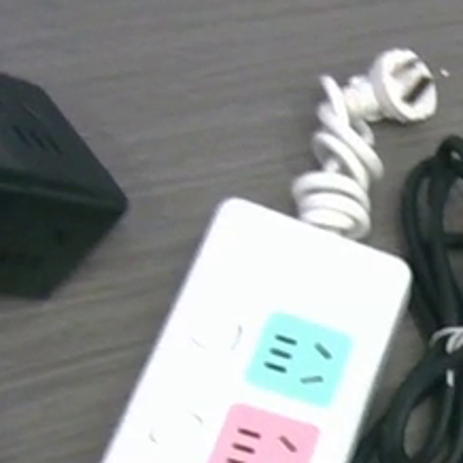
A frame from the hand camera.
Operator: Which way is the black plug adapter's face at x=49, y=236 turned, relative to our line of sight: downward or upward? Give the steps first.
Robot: Normal (right, down, forward): (0.47, 0.73, -0.50)
Result: Downward
